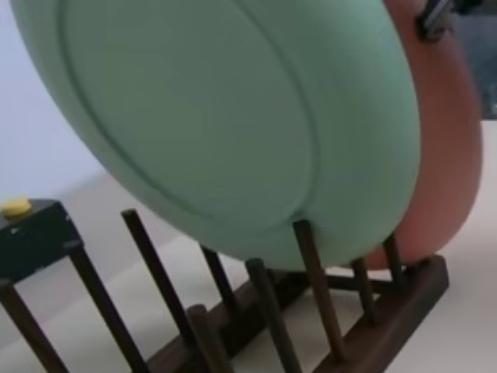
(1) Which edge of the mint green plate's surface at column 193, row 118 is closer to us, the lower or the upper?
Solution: The upper edge
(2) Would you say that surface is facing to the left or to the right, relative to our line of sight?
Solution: To the left
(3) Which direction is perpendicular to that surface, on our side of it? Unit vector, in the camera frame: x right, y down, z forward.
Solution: [-0.58, 0.44, -0.68]
